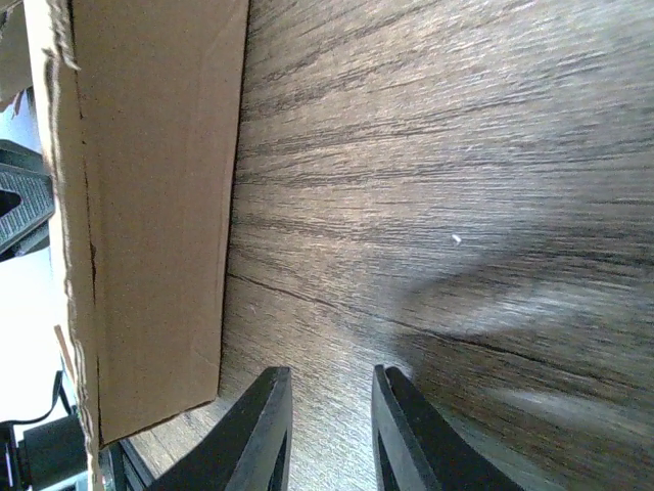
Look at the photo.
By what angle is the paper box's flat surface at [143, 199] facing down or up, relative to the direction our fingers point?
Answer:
3 deg down
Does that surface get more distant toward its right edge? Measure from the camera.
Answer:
Yes
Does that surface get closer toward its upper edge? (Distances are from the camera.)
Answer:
Yes
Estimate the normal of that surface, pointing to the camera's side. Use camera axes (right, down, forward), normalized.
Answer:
[0.70, 0.34, -0.63]
